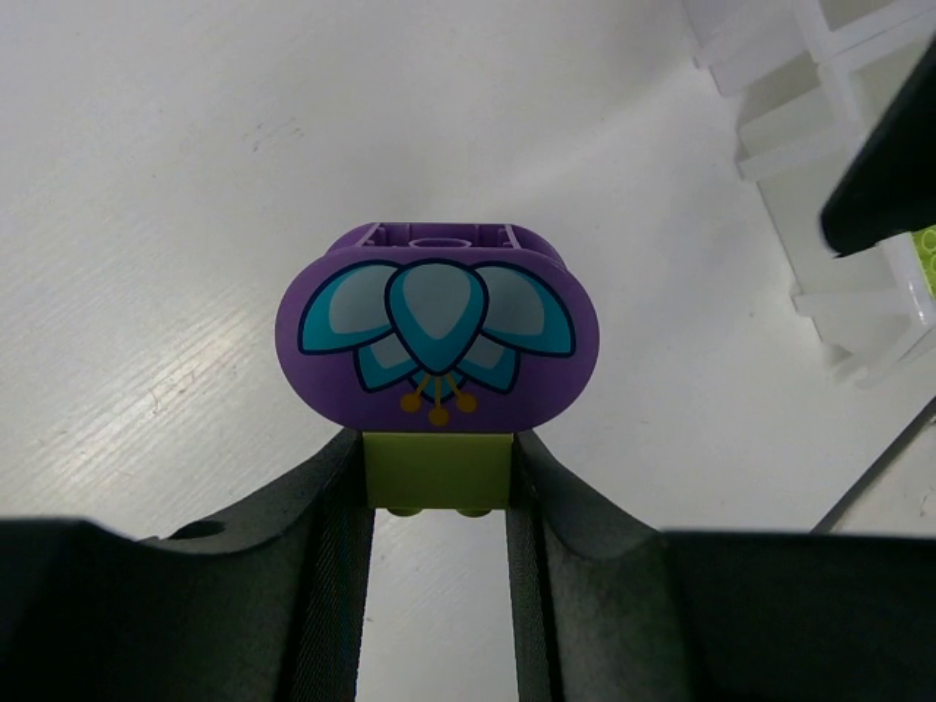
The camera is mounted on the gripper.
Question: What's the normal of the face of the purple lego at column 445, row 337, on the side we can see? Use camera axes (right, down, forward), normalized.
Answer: [0.00, 0.32, -0.95]

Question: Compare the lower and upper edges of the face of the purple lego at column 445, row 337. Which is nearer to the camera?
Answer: Upper.

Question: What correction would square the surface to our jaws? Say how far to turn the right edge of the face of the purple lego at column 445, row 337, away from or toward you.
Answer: Turn it toward me by 1 degree.

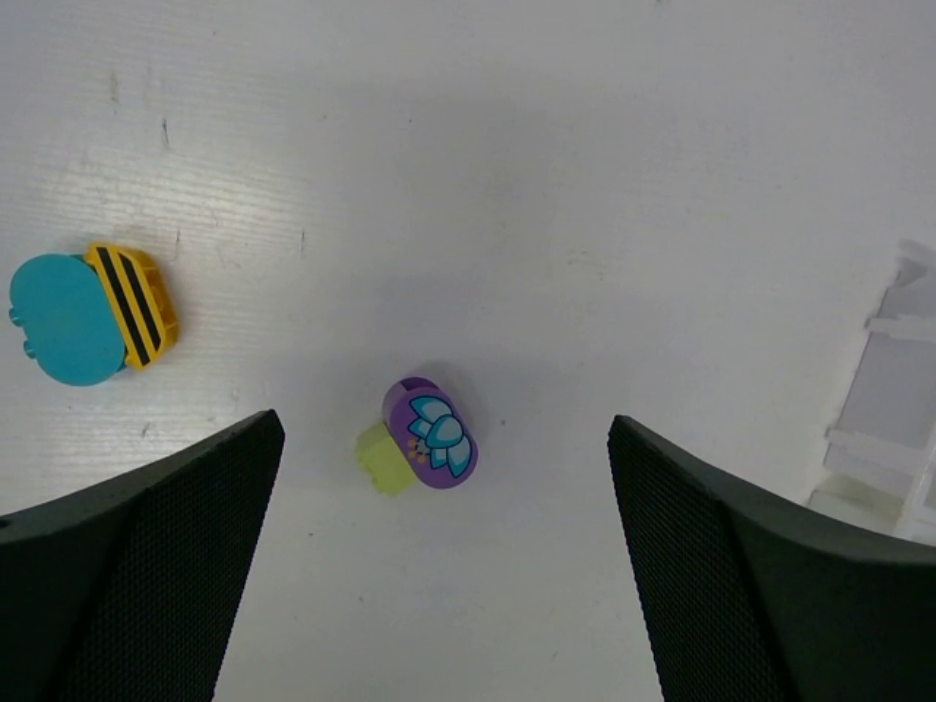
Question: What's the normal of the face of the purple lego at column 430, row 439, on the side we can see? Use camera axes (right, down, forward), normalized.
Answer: [0.26, 0.14, -0.95]

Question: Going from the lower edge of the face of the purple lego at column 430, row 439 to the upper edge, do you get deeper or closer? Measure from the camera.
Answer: Closer.

